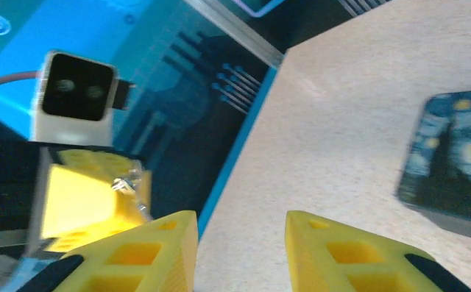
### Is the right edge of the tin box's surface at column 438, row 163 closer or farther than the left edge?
Closer.

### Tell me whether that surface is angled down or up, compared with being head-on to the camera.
Up.

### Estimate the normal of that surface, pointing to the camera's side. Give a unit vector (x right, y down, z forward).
(-0.78, -0.47, -0.41)

